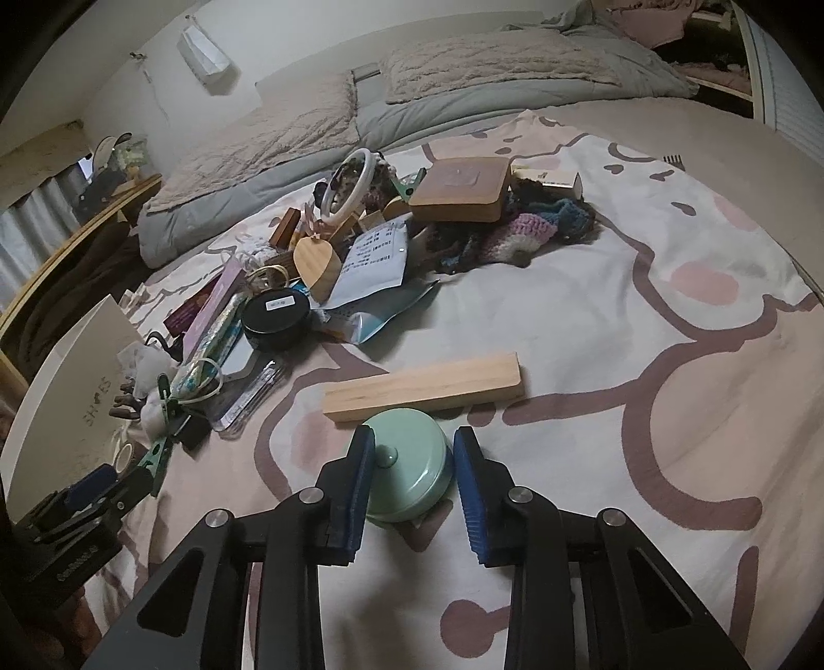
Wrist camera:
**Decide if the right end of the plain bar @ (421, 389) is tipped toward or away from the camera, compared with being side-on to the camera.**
toward the camera

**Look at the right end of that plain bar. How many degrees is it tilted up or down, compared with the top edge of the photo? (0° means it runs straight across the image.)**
9° up

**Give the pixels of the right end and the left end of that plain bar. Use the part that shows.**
(521, 372) and (321, 403)

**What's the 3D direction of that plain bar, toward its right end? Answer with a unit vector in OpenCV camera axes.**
(0.94, -0.20, -0.29)

